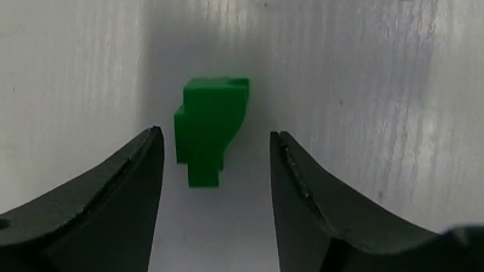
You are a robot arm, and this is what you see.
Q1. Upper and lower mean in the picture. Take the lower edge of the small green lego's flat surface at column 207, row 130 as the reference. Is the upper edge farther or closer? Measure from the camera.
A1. closer

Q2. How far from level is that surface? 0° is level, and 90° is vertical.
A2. 2 deg

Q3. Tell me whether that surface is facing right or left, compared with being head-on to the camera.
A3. left

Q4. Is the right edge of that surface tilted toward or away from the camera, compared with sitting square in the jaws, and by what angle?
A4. toward the camera by 6 deg

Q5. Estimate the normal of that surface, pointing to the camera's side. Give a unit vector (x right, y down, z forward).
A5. x=-0.09, y=0.33, z=-0.94

